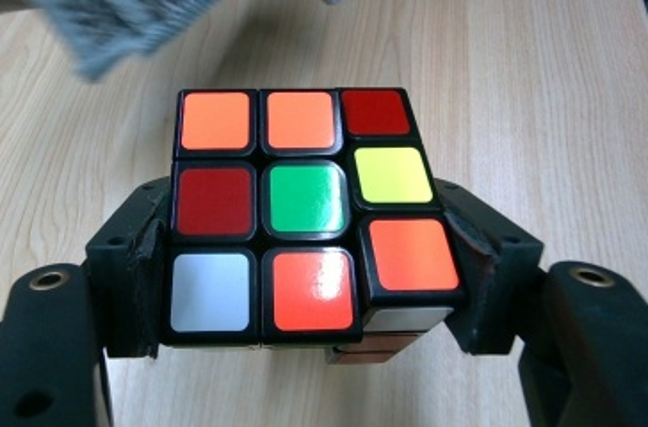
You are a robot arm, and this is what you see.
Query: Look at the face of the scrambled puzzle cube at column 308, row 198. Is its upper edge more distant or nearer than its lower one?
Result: more distant
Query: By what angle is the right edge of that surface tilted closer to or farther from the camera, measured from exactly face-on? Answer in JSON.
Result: {"direction": "farther", "degrees": 4}
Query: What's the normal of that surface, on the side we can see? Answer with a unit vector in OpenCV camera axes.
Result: (0.10, -0.42, -0.90)
